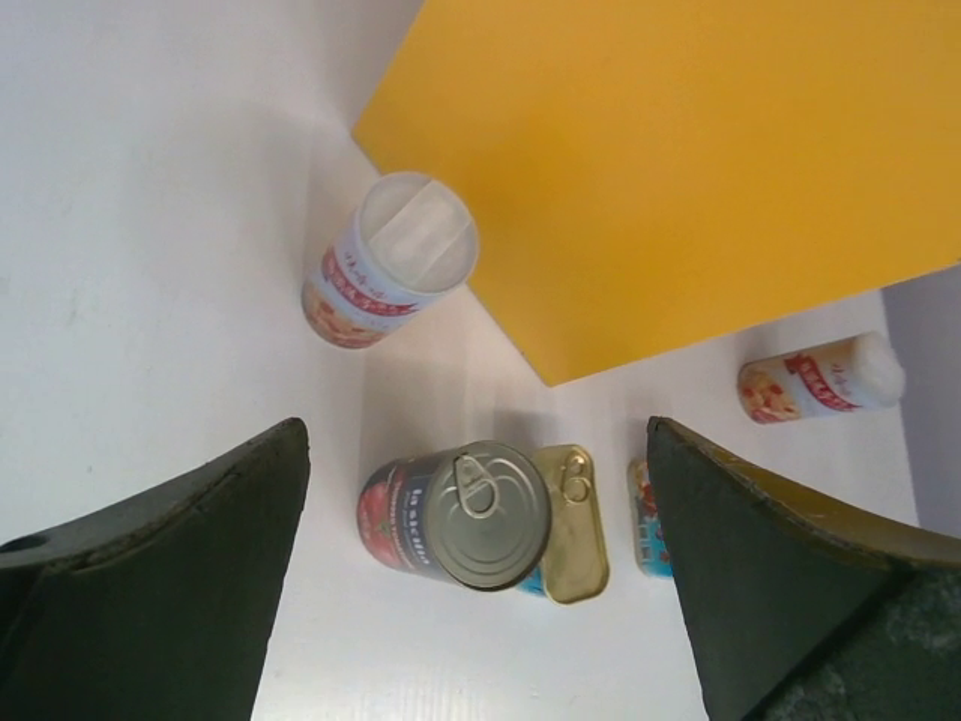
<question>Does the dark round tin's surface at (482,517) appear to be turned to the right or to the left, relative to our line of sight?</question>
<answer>Right.</answer>
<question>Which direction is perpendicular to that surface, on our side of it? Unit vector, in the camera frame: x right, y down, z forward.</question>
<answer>[0.46, -0.22, -0.86]</answer>
